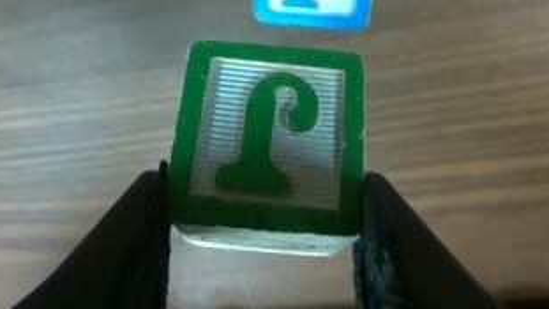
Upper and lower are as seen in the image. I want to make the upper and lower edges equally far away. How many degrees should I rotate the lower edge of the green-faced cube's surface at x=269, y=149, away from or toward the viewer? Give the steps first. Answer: Normal (right, down, forward): x=0.02, y=-0.26, z=-0.96
Result: Turn it away from the viewer by 16°
